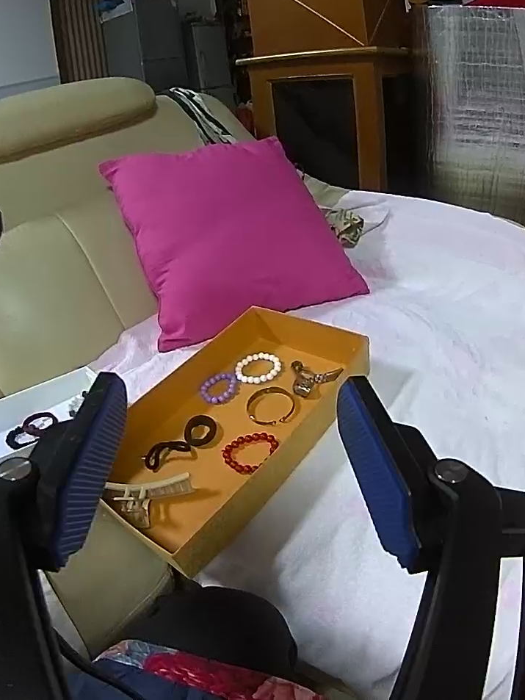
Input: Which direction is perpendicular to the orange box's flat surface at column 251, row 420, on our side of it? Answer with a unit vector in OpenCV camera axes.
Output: x=-0.14, y=-0.76, z=-0.63
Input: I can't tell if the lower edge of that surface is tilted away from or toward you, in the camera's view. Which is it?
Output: Toward
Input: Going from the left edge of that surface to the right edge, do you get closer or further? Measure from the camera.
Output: Closer
